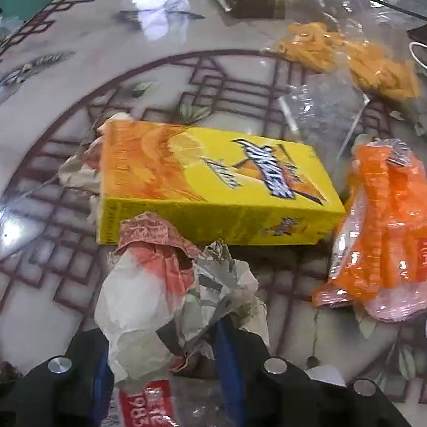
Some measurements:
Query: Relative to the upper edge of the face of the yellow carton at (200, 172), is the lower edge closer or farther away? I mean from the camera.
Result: Closer
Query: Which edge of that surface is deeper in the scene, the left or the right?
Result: The right edge
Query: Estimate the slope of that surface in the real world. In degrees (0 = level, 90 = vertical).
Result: 20 degrees
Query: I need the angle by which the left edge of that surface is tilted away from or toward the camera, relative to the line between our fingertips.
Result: Toward the camera by 11 degrees
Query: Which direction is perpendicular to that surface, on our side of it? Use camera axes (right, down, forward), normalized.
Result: x=0.32, y=-0.55, z=-0.77
